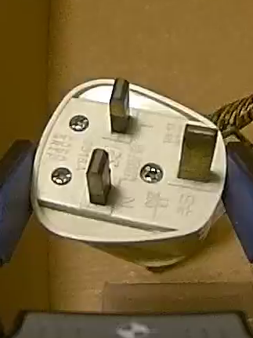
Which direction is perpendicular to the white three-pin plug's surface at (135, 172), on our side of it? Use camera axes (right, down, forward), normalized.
(0.02, -0.46, -0.89)
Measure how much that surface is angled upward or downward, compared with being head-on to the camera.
Up by 27°
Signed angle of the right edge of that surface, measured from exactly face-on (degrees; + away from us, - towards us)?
2
